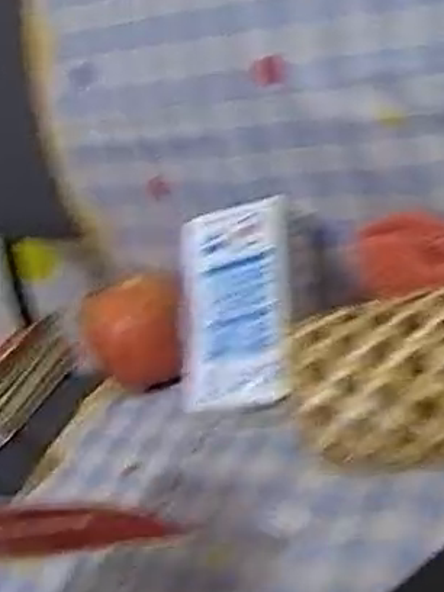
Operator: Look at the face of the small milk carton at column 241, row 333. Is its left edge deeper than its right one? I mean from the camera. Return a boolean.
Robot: True
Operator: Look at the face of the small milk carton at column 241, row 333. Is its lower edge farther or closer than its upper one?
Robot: Closer.
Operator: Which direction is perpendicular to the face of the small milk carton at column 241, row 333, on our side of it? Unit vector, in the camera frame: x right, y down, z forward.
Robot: (-0.64, -0.29, -0.71)
